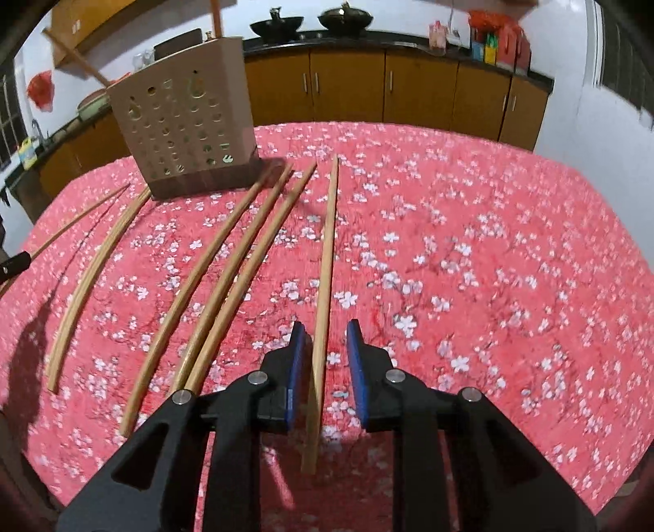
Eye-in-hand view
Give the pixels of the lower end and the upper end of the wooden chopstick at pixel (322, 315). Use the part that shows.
(309, 474) and (336, 154)
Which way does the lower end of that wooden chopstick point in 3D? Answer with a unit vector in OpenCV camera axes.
(-0.06, 0.77, -0.63)
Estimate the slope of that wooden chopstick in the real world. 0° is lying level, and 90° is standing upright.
0 deg
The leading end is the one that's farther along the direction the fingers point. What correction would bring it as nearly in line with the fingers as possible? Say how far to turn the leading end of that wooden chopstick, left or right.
turn it 5 deg left
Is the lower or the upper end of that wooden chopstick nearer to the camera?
lower
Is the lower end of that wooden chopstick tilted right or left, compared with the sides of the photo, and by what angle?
5 deg left
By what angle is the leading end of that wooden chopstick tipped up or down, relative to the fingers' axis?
36 deg up
